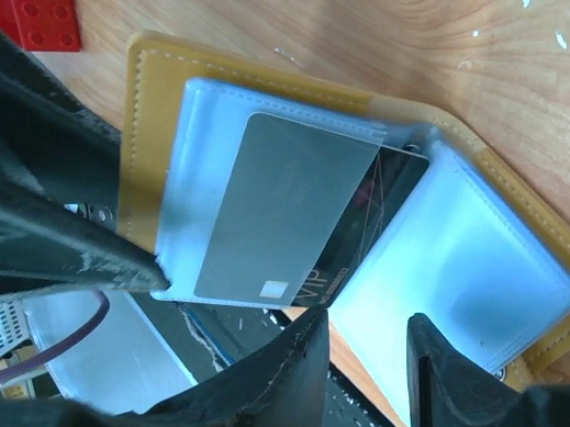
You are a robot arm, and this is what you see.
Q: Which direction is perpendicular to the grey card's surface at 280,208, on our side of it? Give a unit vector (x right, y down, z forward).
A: x=0.09, y=0.66, z=-0.74
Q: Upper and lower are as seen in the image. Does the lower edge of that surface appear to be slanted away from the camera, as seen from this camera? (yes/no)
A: Yes
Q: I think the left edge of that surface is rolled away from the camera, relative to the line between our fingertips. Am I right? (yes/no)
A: No
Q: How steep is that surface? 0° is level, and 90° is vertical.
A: 60 degrees
